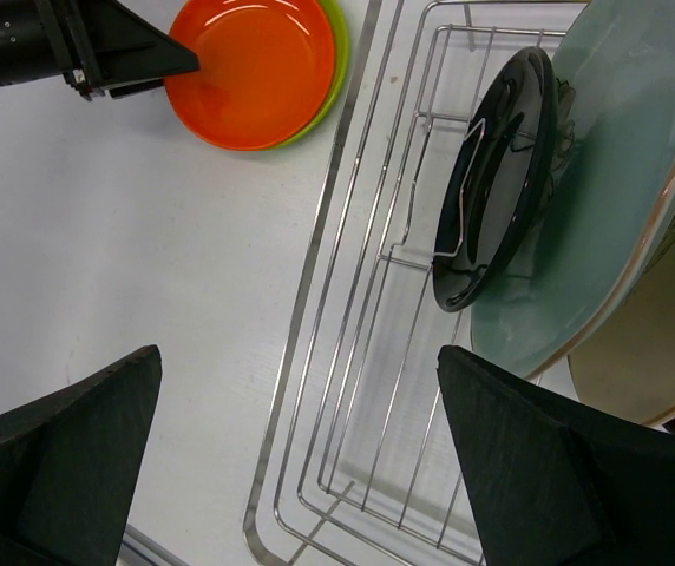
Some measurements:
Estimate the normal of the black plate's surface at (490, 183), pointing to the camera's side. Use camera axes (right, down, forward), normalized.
(-0.96, -0.24, -0.13)
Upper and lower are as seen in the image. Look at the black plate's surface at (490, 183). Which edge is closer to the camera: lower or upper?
the lower edge
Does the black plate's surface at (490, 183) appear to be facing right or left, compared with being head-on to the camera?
left
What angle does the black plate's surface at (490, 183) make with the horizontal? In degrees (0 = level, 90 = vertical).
61°
